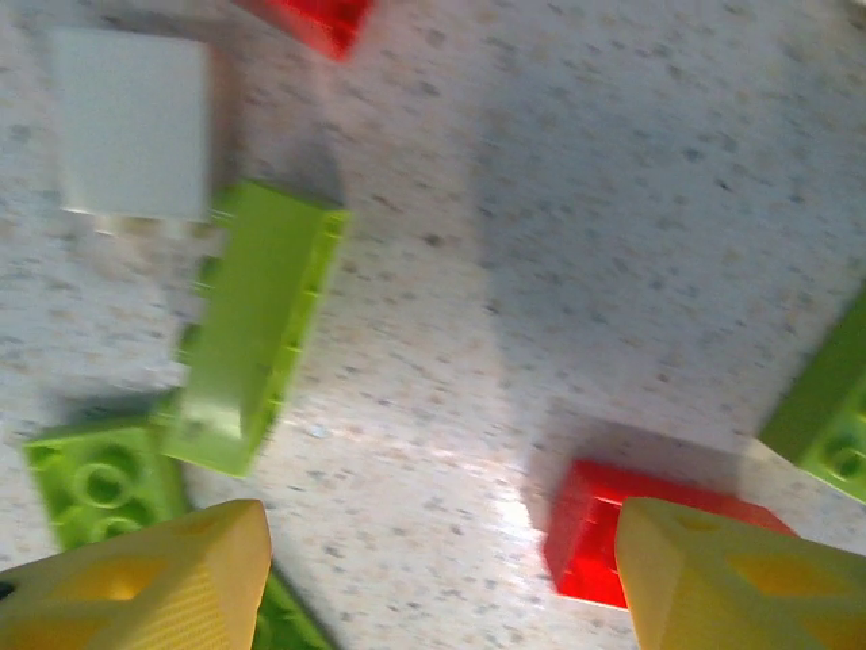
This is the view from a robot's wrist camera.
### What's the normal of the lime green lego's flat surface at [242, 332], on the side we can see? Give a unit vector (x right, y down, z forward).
(0.07, 0.22, -0.97)

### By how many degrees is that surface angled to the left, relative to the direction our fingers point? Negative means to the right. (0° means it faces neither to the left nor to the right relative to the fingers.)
-5

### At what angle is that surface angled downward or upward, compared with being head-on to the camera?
down by 14 degrees

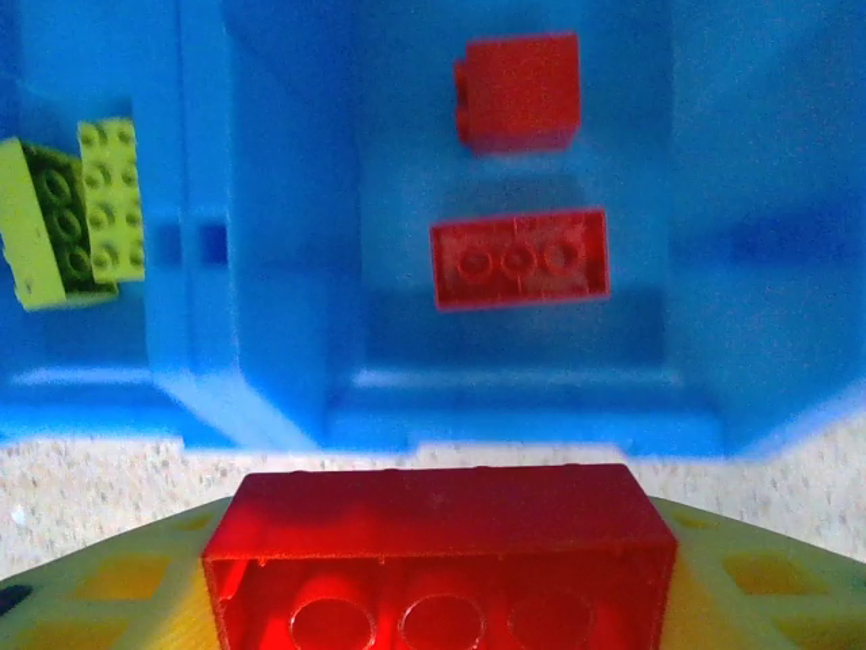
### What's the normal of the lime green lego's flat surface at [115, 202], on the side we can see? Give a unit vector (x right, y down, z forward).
(-0.11, 0.11, -0.99)

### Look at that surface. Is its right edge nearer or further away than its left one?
nearer

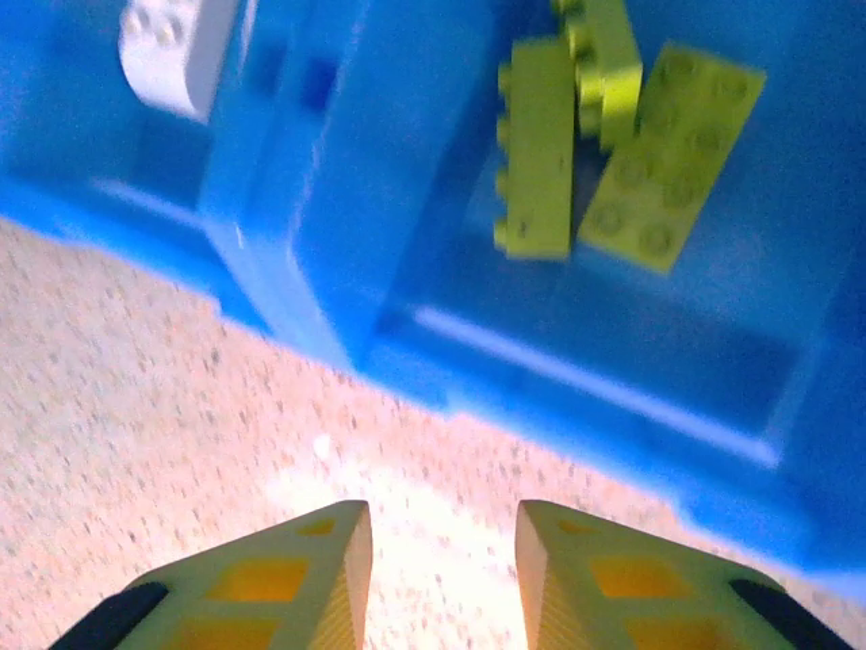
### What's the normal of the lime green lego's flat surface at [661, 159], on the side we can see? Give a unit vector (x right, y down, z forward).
(-0.24, 0.12, -0.96)

